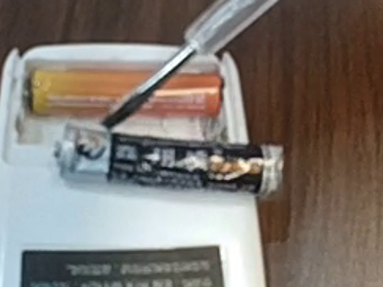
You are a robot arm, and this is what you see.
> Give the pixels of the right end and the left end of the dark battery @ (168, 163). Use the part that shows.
(282, 172) and (55, 151)
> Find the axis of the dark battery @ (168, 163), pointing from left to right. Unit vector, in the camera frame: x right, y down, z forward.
x=1.00, y=0.09, z=0.02
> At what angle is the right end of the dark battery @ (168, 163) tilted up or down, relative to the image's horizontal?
5° down
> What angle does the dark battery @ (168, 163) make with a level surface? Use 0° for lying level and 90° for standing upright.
11°
